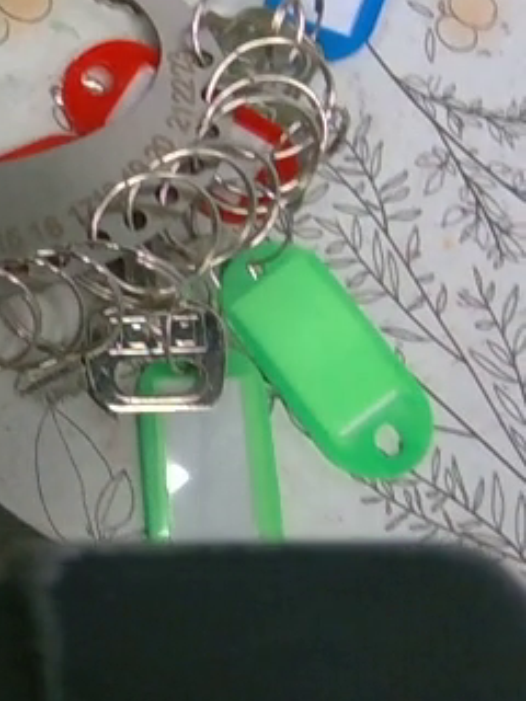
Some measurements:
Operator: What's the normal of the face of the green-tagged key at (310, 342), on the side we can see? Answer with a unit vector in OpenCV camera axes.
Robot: (0.43, -0.15, -0.89)
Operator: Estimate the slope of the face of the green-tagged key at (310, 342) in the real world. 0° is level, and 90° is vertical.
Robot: 1°
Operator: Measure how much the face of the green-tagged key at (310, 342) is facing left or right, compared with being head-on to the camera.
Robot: 28° right
